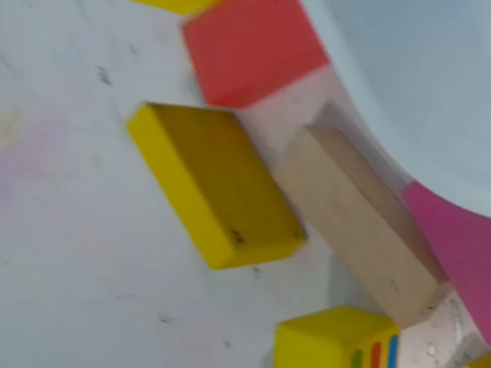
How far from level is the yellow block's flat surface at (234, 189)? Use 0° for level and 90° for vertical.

84°

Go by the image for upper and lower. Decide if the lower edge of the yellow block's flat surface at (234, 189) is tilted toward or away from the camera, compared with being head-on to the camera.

Toward

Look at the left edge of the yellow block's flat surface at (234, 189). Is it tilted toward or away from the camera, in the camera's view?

Toward

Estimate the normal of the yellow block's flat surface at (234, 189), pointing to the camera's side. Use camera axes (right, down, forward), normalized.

[0.39, -0.57, -0.72]

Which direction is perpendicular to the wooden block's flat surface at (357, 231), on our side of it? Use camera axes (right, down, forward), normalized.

[-0.82, 0.06, -0.57]

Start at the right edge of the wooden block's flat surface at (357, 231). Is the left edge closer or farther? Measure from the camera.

Farther

